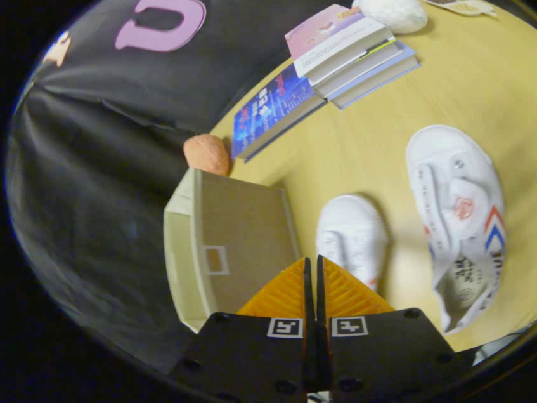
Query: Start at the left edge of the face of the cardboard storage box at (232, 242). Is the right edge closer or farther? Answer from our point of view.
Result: Farther
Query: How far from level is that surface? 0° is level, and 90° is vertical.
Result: 87°
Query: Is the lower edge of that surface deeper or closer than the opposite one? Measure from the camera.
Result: Closer
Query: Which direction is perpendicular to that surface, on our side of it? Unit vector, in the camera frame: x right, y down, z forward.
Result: (0.64, -0.34, -0.69)
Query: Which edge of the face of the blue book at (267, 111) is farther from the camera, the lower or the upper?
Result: The upper edge
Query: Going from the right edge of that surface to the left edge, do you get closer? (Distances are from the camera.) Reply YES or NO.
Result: NO
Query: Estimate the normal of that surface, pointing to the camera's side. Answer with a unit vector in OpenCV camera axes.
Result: (-0.78, -0.14, -0.61)
